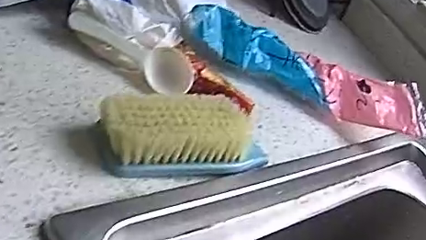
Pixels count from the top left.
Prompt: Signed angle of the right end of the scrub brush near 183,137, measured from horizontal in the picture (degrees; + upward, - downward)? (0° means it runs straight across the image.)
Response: 1

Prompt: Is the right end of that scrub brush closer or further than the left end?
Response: Further

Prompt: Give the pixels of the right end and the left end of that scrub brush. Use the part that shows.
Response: 265,136 and 100,140

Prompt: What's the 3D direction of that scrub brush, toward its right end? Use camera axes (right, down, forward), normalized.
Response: x=0.81, y=-0.03, z=0.58

